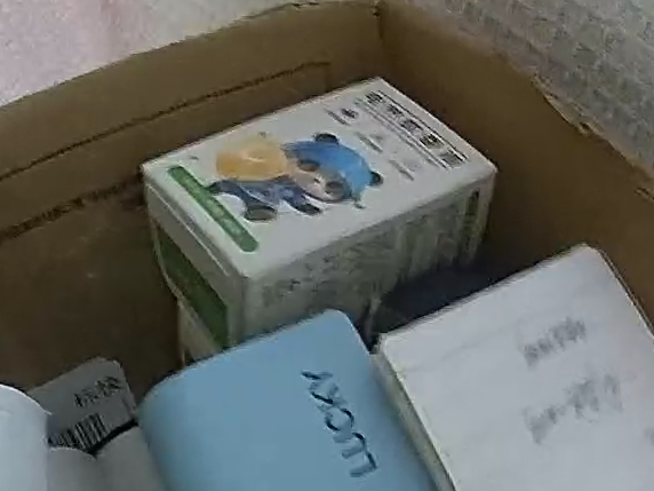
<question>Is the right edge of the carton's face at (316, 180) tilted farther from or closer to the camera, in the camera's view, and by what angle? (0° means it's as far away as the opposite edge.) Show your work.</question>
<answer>Normal (right, down, forward): (0.06, -0.70, -0.71)
Result: 3 deg farther</answer>
